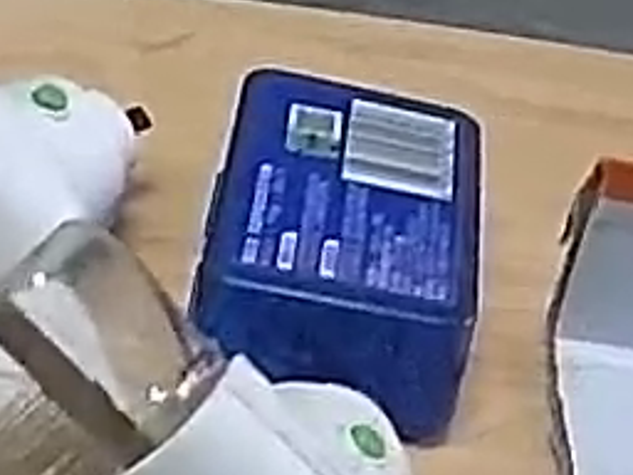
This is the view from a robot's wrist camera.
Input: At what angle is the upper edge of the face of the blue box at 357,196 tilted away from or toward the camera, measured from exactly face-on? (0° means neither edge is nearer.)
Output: 55° away from the camera.
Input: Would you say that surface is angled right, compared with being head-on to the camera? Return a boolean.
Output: True
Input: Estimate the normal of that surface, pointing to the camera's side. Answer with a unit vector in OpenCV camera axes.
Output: [0.18, -0.80, -0.58]
